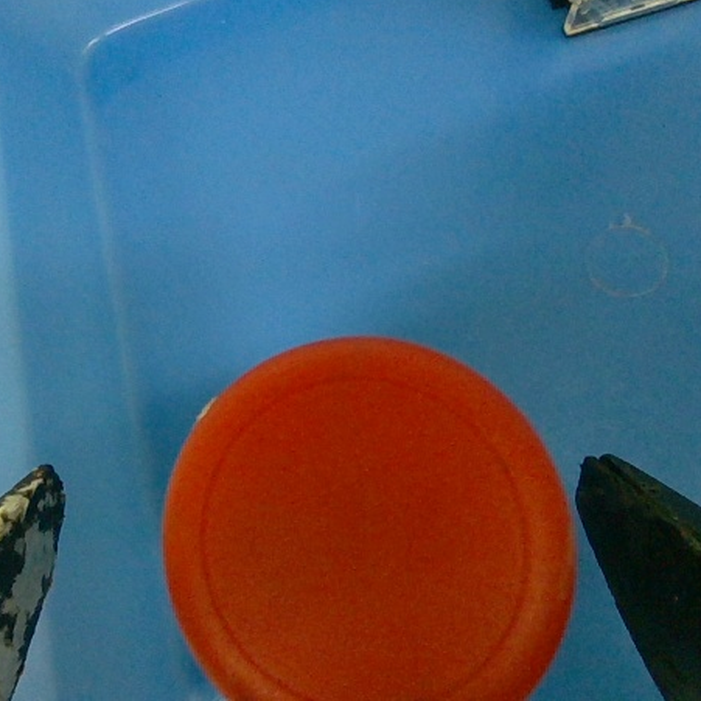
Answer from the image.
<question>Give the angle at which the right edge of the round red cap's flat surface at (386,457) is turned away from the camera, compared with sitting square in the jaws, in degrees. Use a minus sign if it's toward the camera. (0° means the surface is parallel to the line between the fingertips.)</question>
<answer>-6</answer>
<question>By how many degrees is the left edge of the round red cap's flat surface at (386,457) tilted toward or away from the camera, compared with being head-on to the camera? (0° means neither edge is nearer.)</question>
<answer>3 degrees toward the camera</answer>
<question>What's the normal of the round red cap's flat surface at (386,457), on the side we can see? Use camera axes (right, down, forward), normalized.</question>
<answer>(0.01, -0.17, -0.98)</answer>
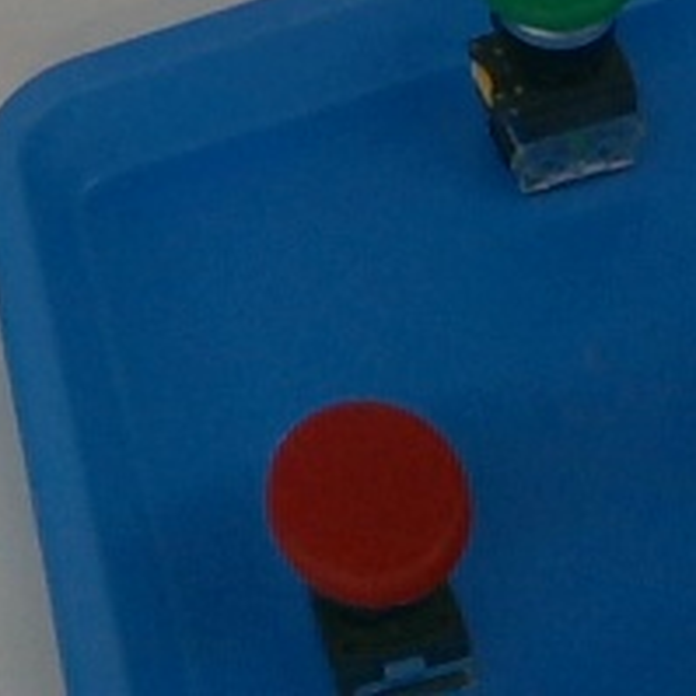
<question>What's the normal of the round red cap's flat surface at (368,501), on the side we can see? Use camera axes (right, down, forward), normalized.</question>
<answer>(-0.02, -0.45, -0.89)</answer>
